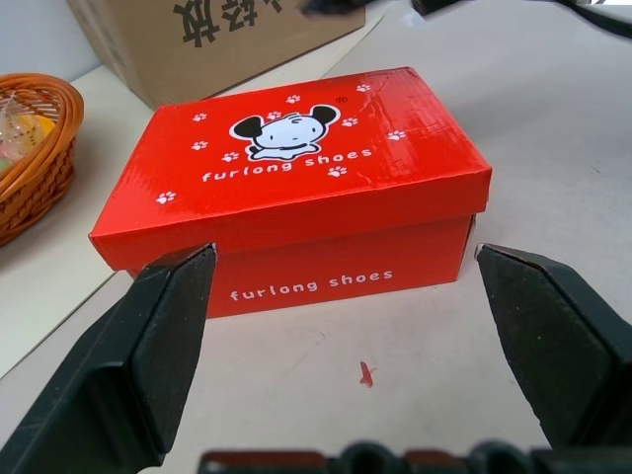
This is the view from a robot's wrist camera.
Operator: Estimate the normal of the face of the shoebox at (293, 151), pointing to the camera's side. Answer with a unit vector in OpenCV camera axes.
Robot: [-0.15, -0.71, -0.69]
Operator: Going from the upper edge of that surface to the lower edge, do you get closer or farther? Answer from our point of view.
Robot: Closer.
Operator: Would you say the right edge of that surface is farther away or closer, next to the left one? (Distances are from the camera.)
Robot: Closer.
